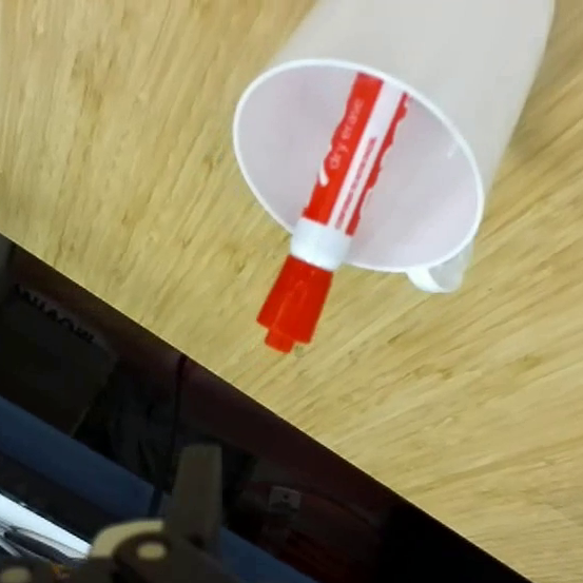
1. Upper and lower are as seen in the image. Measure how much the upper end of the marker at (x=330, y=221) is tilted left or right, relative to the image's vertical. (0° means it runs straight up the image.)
right by 22°
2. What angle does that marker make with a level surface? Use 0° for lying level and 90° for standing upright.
44°
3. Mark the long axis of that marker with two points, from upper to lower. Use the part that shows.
(x=386, y=82) and (x=278, y=350)
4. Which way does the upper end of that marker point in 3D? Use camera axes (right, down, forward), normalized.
x=0.36, y=-0.90, z=-0.22
